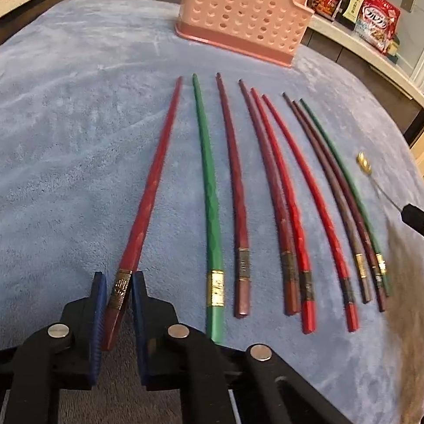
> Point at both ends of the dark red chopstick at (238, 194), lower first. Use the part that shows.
(241, 317) and (218, 73)
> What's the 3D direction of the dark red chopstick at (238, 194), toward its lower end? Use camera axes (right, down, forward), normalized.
[0.01, 0.84, -0.54]
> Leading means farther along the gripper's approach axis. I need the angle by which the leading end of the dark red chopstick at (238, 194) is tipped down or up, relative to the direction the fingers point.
43° up
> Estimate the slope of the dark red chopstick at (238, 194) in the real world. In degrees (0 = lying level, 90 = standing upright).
0°
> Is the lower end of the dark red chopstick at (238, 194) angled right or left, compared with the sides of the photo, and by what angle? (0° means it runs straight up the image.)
5° right
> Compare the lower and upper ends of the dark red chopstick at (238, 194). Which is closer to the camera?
Lower
